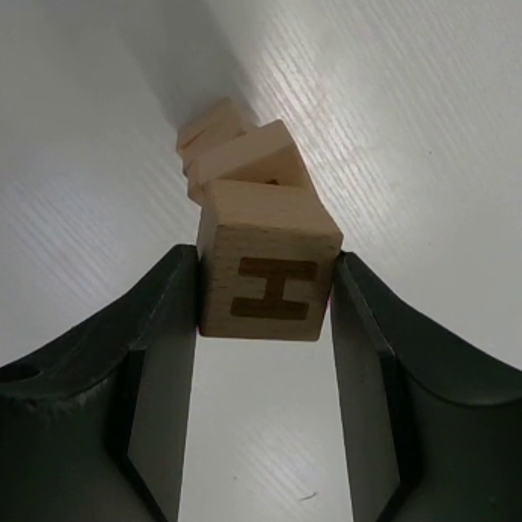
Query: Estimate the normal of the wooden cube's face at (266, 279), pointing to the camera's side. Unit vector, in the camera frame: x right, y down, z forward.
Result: [0.12, 0.51, -0.85]
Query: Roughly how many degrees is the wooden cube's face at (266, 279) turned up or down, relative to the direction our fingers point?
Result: Up by 26°.
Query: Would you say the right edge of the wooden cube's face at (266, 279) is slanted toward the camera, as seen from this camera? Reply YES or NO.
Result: NO
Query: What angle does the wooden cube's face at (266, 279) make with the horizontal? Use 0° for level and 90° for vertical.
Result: 4°.
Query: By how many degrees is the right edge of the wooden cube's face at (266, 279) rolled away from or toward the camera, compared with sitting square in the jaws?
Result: Away from the camera by 7°.
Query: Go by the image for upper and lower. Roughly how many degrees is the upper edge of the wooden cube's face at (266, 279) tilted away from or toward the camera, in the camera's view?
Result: Toward the camera by 33°.
